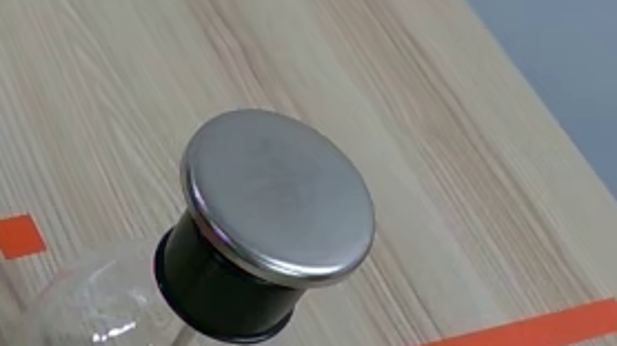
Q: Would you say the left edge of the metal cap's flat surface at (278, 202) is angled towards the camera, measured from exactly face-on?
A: yep
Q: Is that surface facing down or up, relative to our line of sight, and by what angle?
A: up by 41°
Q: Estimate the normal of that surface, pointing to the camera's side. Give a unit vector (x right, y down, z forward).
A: (0.42, -0.62, -0.66)
